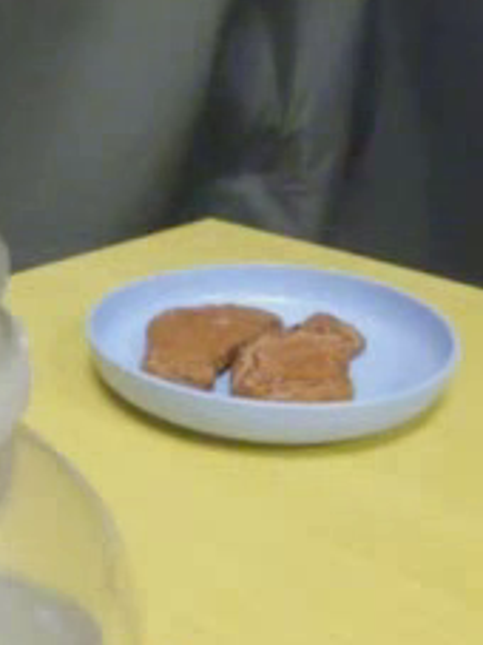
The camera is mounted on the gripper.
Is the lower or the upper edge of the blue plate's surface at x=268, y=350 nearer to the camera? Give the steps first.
Normal (right, down, forward): x=0.03, y=-0.92, z=-0.40
Result: The lower edge
